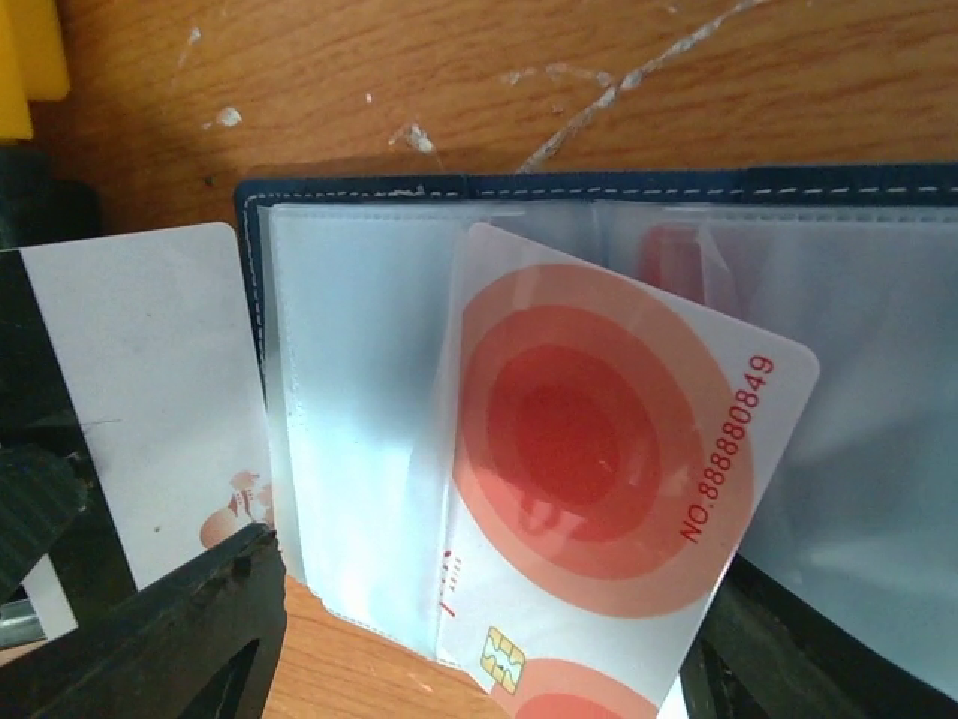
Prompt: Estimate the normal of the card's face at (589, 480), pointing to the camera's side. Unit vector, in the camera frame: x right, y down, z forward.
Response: [-0.58, 0.19, -0.79]

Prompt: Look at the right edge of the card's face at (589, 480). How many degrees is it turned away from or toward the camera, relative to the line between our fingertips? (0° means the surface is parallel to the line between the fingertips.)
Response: 34° toward

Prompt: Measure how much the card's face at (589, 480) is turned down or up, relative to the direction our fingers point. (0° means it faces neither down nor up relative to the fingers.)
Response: 15° up

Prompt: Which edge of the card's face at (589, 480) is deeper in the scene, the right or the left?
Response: left

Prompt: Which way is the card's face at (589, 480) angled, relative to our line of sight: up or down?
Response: down

